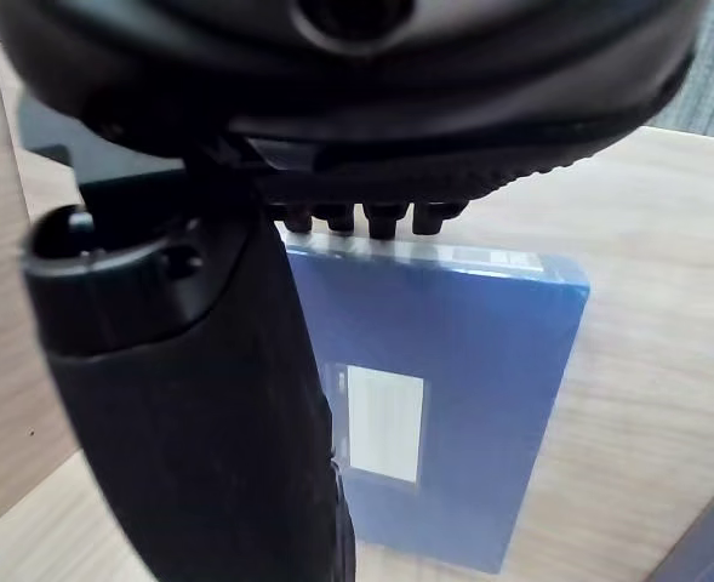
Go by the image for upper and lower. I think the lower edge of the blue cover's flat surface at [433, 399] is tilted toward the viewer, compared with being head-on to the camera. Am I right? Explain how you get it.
Normal (right, down, forward): (-0.17, 0.47, -0.86)
Result: no
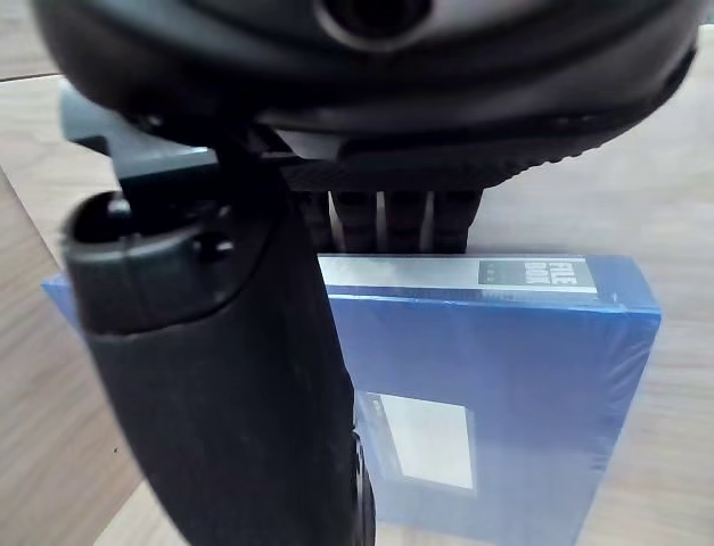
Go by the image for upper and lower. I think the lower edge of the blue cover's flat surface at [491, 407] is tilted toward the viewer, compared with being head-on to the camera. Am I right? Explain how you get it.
Normal (right, down, forward): (-0.21, 0.58, -0.78)
Result: no
